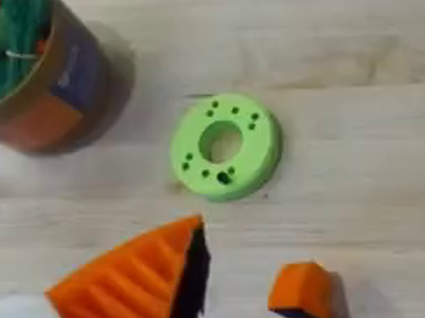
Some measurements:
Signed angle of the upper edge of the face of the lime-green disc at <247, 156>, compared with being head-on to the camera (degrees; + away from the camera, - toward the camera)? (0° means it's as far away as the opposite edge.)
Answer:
23
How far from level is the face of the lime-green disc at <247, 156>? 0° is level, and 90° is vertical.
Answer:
1 degree.
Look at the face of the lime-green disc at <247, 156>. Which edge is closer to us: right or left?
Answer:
Right.
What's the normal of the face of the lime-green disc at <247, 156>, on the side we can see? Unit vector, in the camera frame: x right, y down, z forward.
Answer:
(-0.41, -0.36, -0.84)
